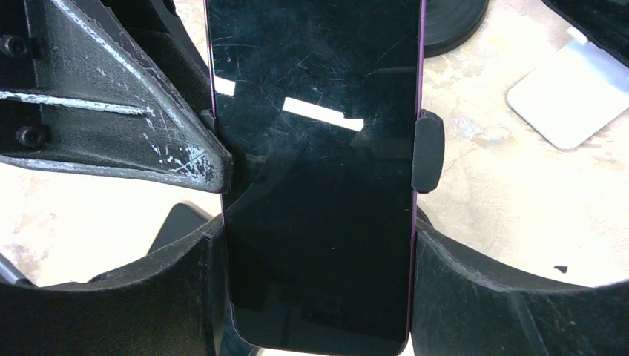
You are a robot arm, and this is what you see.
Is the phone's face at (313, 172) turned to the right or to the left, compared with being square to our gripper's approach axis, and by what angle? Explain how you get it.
Normal (right, down, forward): [-0.16, 0.20, -0.97]
Fingers: [0.01, -0.77, 0.64]
Result: 11° left
